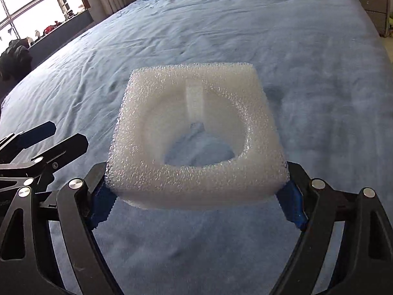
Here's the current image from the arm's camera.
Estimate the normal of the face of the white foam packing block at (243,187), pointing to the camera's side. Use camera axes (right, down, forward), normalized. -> (-0.06, -0.48, -0.87)
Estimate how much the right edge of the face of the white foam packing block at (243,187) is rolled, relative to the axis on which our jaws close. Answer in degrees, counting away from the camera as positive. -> -4
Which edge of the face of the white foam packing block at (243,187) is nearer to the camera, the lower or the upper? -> Lower.
